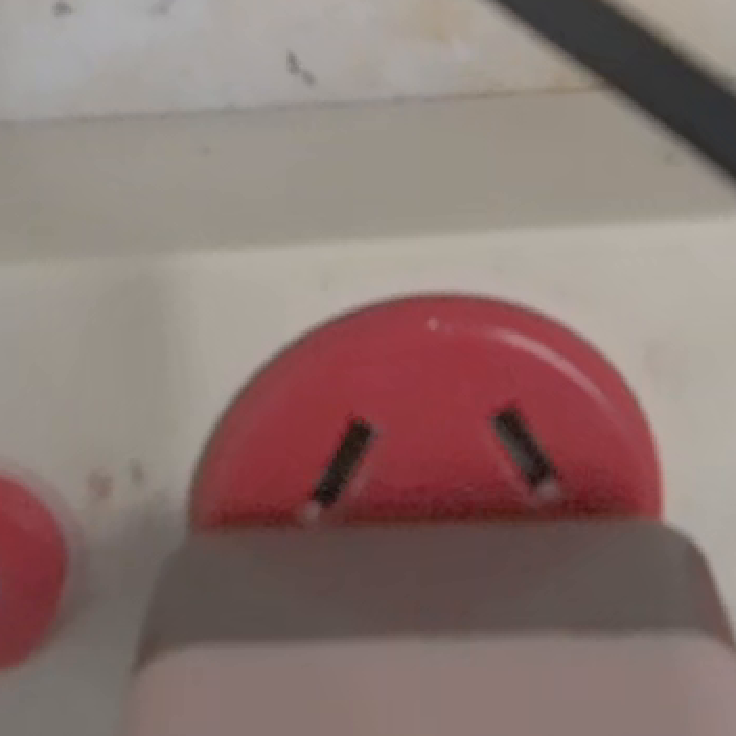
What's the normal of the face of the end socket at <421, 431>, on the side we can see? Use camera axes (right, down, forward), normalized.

[0.06, 0.51, -0.86]

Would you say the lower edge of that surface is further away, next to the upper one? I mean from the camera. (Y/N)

Y

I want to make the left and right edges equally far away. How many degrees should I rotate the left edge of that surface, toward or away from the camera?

turn it away from the camera by 6°

